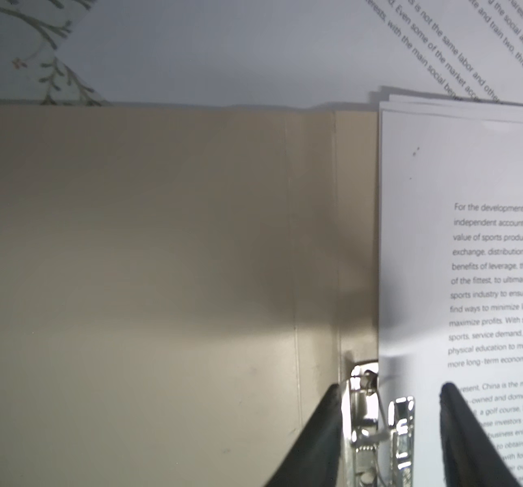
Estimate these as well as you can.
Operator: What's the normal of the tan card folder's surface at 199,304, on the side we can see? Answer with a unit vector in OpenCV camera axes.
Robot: x=-0.34, y=0.12, z=-0.93
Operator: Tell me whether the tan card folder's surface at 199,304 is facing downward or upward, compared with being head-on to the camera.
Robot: Down
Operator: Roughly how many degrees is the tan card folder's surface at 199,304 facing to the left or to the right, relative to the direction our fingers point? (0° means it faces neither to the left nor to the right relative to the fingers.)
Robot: Right by 4°
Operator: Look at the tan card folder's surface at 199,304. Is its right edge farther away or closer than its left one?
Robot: Closer
